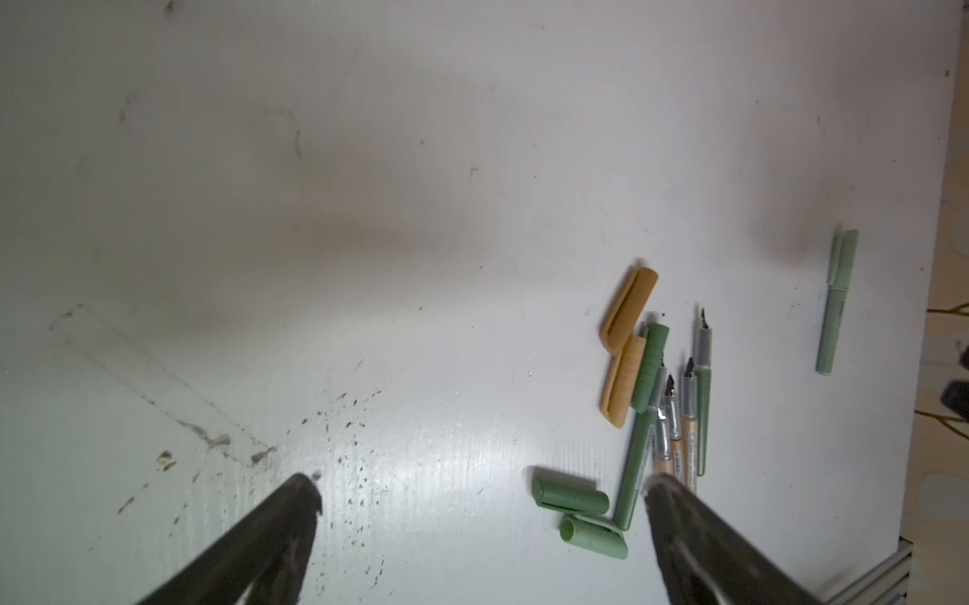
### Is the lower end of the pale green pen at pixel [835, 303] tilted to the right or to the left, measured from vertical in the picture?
Left

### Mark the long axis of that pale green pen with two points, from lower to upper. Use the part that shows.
[822, 374] and [848, 230]

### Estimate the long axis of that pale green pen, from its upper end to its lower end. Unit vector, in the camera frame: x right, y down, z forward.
[-0.18, 0.98, 0.01]

